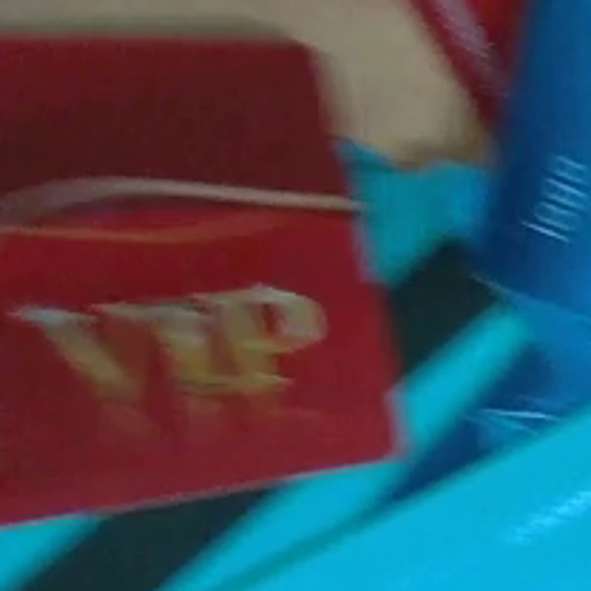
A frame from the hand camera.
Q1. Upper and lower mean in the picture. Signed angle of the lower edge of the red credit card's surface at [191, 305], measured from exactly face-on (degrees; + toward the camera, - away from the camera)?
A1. 1

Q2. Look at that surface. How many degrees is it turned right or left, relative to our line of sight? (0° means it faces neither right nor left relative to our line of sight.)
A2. Right by 2°.

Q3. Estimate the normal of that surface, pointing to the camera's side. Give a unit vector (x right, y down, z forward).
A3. x=0.11, y=-0.02, z=-0.99

